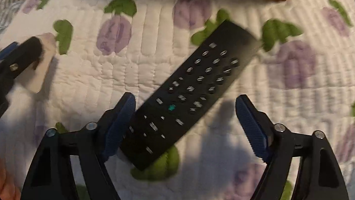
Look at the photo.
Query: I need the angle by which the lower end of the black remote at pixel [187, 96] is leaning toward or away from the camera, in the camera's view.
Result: away by 1 degree
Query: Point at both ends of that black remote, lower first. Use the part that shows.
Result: [126, 159] and [244, 27]
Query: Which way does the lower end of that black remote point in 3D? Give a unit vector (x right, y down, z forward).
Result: x=-0.67, y=0.74, z=0.08
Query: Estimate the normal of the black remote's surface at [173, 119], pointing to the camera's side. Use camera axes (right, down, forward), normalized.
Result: x=-0.23, y=-0.09, z=-0.97
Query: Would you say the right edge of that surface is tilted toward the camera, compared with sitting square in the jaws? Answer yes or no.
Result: yes
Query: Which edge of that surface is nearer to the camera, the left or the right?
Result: right
